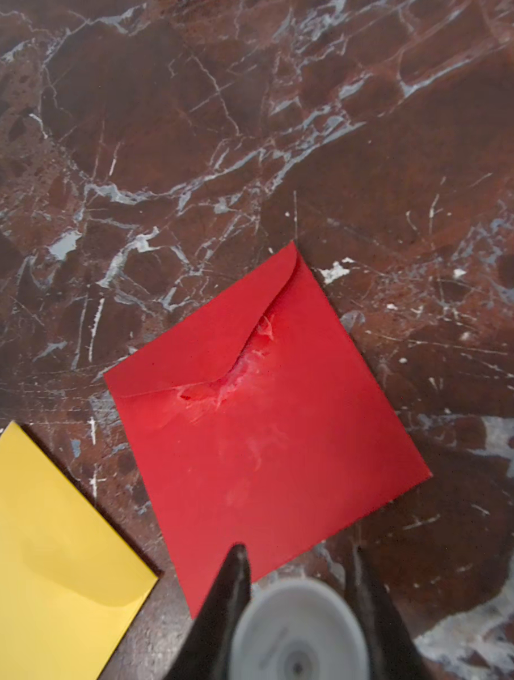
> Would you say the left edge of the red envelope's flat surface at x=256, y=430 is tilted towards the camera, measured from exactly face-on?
no
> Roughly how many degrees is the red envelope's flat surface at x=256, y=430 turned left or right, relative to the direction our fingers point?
left by 17°
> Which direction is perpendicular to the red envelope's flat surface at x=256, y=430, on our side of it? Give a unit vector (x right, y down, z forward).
x=-0.33, y=-0.21, z=-0.92
